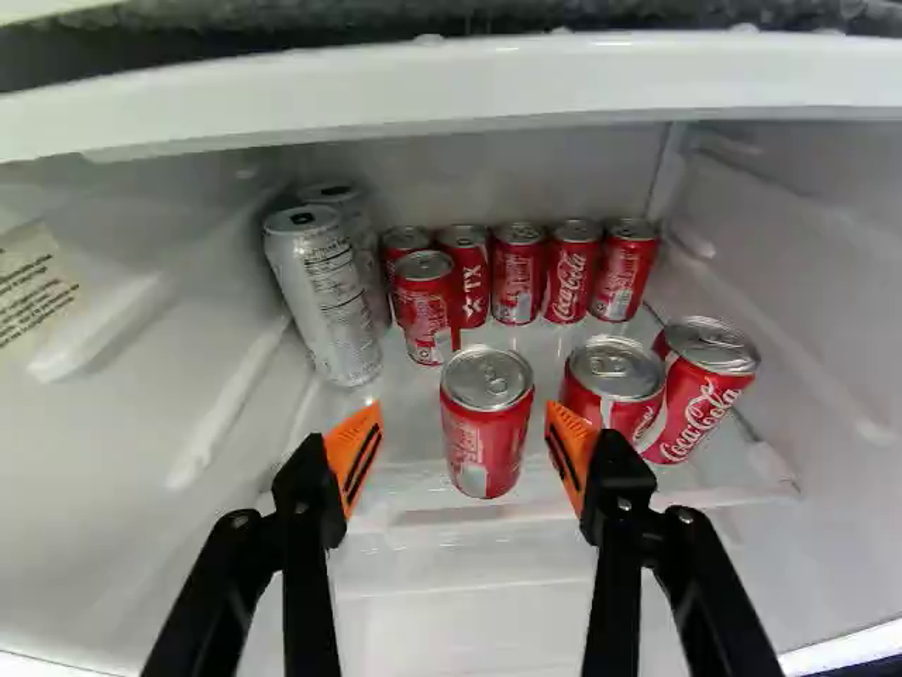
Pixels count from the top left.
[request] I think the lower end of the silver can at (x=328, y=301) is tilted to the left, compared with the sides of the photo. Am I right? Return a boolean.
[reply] False
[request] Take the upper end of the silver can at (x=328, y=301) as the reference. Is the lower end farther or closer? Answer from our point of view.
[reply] Farther.
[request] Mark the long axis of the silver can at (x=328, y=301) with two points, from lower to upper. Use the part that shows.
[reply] (x=359, y=383) and (x=292, y=208)
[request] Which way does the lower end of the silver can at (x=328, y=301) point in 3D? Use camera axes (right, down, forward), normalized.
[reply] x=0.10, y=0.79, z=0.61
